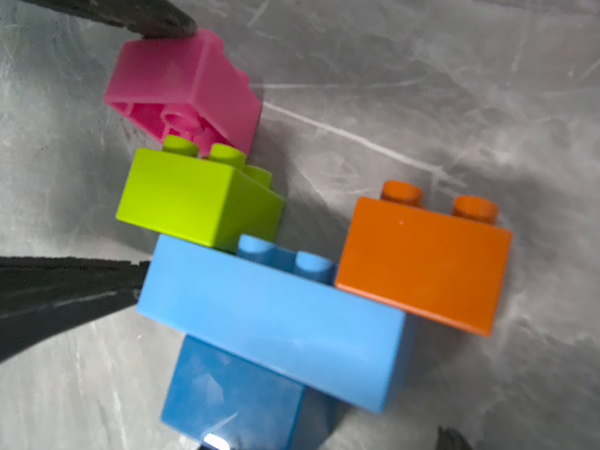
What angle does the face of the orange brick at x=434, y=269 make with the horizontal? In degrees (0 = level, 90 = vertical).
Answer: 6 deg
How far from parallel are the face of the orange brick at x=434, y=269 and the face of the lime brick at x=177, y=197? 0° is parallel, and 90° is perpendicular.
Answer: 5 deg
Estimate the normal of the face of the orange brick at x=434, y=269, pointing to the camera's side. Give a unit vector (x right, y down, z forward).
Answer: [-0.26, -0.22, -0.94]
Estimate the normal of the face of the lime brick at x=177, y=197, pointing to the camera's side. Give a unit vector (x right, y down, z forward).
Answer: [-0.29, -0.29, -0.91]
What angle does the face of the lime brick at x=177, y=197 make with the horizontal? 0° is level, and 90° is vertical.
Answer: 6 deg
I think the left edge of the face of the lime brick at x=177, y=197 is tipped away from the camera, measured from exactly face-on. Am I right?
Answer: Yep
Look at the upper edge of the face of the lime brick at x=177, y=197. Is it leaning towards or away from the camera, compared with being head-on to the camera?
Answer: Away
